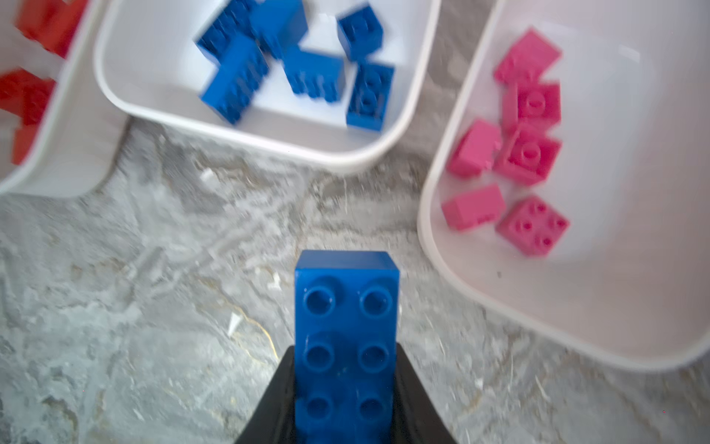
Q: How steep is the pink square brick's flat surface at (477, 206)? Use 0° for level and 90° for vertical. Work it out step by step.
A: Normal (right, down, forward): (-0.03, -0.13, -0.99)
Up: (-0.04, -0.11, -0.99)
Result: 1°
